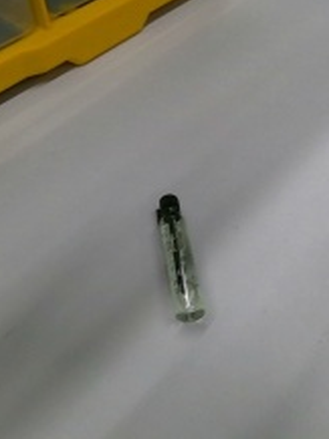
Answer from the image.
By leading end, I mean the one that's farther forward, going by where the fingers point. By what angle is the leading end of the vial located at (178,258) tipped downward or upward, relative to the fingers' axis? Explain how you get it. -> Ends: upper (164,196); lower (192,322)
Axis, lower to upper (right, down, forward): (-0.18, -0.83, 0.53)
Fingers: (-0.01, -0.35, 0.94)
Result: Upward by 37°
